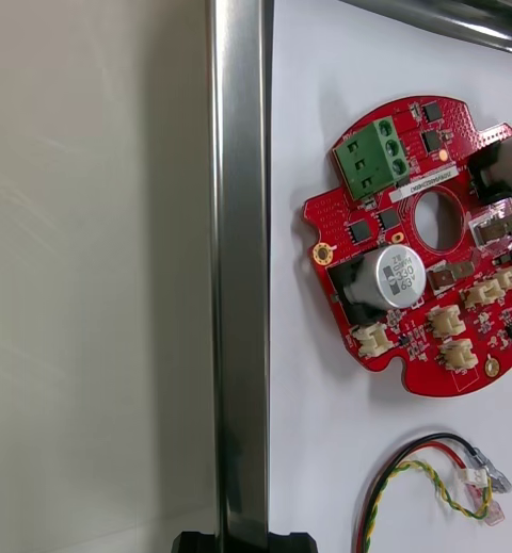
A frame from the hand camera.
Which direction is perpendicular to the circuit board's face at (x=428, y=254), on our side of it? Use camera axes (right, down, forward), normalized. (0.40, -0.02, -0.92)
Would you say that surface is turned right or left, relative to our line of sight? Right
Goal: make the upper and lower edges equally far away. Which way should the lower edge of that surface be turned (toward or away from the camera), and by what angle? Turn it away from the camera by 3 degrees
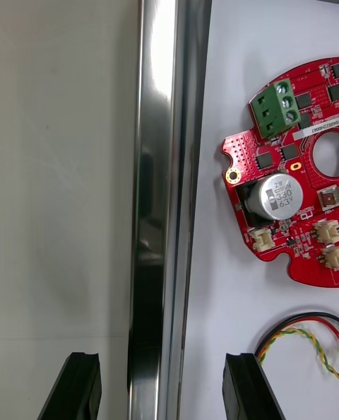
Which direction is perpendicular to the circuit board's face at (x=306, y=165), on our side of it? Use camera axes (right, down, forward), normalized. (0.07, -0.01, -1.00)
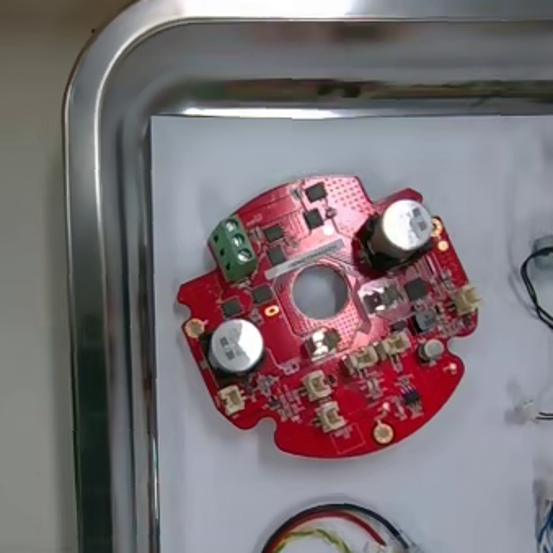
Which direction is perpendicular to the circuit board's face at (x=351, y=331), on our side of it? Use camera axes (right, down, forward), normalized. (0.15, -0.27, -0.95)
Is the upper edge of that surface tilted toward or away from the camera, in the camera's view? Away from the camera
